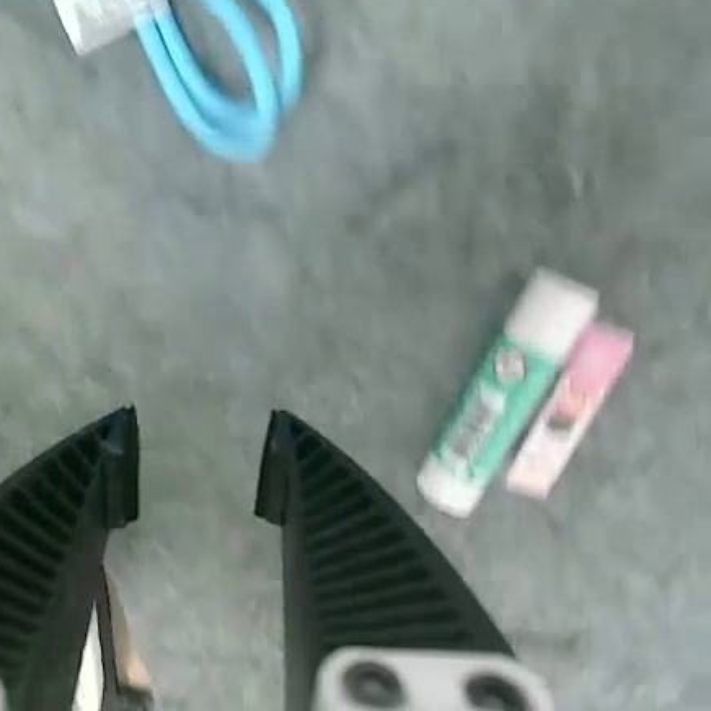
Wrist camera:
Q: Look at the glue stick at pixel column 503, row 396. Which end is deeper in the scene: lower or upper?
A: the lower end
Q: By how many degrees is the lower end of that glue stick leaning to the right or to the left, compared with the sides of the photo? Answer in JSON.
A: {"direction": "left", "degrees": 31}
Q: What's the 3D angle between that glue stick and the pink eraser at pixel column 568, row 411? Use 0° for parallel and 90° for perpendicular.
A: 4°
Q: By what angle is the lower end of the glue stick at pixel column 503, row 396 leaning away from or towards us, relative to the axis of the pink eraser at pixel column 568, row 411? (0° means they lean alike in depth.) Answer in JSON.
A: {"direction": "towards", "degrees": 3}
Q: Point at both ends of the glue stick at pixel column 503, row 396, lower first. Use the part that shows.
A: column 437, row 507 and column 572, row 281
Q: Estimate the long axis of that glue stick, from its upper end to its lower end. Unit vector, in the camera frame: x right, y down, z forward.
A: (-0.46, 0.87, 0.19)
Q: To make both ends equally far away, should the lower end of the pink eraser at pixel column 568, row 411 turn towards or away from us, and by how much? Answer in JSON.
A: {"turn": "towards", "degrees": 11}
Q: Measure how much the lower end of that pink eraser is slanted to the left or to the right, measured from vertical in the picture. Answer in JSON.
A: {"direction": "left", "degrees": 29}
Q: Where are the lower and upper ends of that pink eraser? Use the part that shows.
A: column 521, row 495 and column 616, row 325
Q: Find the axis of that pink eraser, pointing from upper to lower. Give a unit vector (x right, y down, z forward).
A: (-0.40, 0.88, 0.24)
